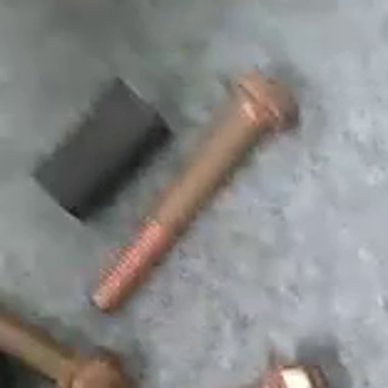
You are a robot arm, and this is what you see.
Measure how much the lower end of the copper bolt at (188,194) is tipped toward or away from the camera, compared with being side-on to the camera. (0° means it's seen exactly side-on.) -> 3 deg away
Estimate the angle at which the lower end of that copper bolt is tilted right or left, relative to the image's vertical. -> 37 deg left
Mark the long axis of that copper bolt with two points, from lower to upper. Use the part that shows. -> (100,309) and (275,80)
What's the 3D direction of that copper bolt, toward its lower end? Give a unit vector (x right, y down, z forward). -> x=-0.60, y=0.80, z=0.06
